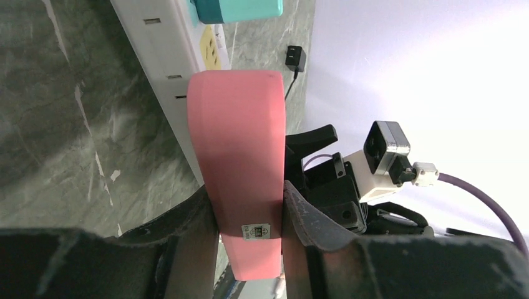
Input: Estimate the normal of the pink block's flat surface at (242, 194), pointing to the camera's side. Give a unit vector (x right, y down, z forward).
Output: x=0.04, y=0.70, z=-0.71
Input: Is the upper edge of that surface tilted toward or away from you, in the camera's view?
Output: toward me
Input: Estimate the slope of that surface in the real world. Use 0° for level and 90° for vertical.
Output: 67°
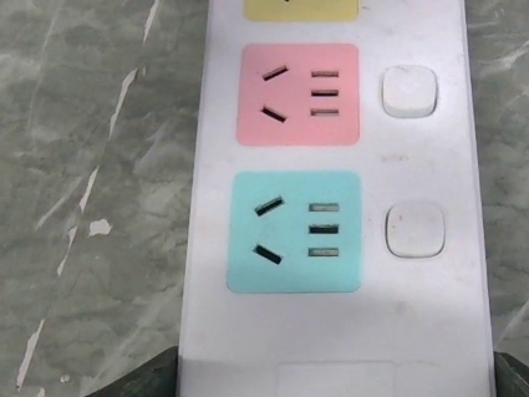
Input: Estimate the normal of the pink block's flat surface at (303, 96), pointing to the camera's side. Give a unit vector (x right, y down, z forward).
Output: x=-0.18, y=-0.44, z=-0.88
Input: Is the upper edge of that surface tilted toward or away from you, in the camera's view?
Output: away from me
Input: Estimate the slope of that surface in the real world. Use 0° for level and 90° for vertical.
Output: 6°
